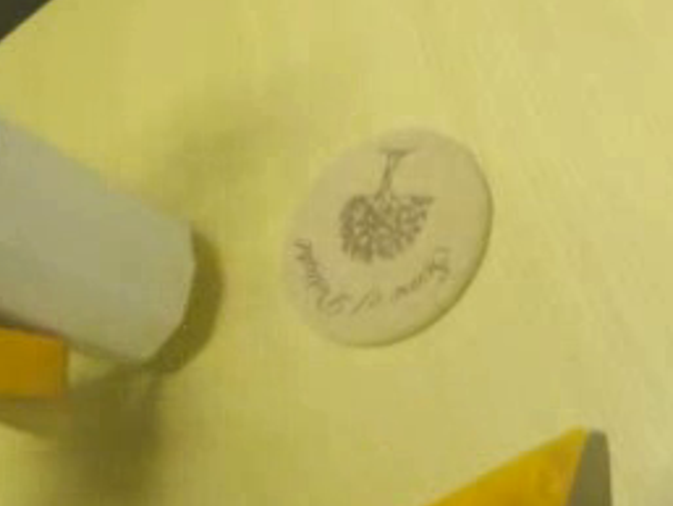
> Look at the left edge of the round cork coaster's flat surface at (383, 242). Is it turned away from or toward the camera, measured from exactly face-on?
away
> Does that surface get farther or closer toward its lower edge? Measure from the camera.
closer
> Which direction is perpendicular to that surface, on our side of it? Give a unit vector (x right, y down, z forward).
(-0.62, -0.37, -0.69)
